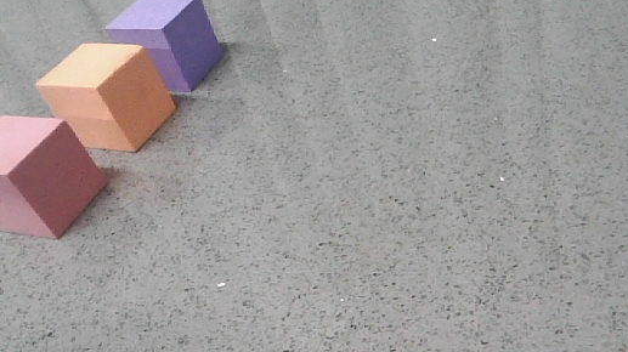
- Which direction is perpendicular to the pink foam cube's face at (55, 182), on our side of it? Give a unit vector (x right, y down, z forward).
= [0.88, 0.09, -0.46]
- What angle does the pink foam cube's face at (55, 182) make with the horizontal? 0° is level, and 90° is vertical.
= 90°
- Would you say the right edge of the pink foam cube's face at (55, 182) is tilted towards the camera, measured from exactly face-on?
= no
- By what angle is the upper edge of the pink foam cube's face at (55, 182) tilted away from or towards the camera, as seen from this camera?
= 6° towards
